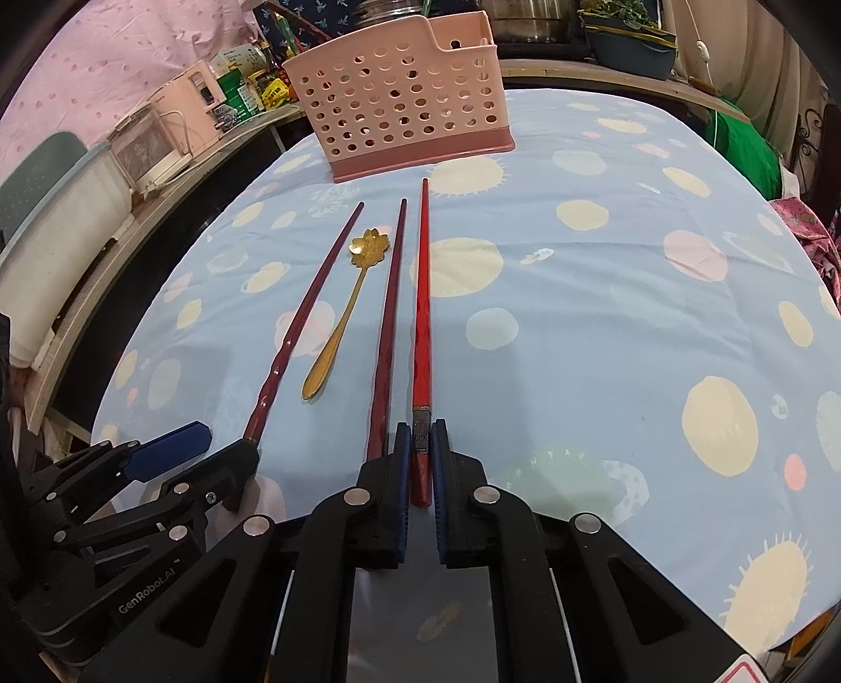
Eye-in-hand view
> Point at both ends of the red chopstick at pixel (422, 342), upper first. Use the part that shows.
(424, 178) and (421, 506)
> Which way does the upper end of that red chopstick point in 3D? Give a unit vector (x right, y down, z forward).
[0.01, -0.80, 0.59]
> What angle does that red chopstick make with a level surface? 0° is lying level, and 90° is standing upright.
1°
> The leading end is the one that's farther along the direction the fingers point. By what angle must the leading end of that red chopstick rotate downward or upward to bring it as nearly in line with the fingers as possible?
turn it downward by 41°
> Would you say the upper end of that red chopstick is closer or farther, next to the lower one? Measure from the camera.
farther
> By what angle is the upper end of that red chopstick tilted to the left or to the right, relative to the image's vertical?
to the right by 1°
